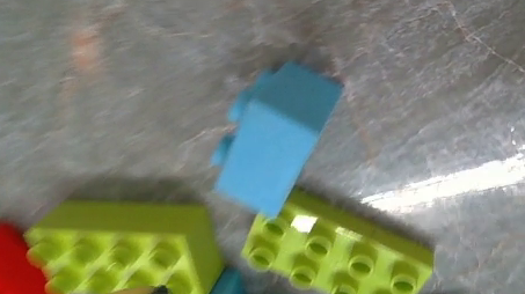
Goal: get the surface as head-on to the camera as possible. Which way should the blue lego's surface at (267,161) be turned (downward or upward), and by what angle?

turn it 32° upward

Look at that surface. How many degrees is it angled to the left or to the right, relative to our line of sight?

23° to the left

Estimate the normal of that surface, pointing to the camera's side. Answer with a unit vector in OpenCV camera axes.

[-0.35, 0.48, -0.80]

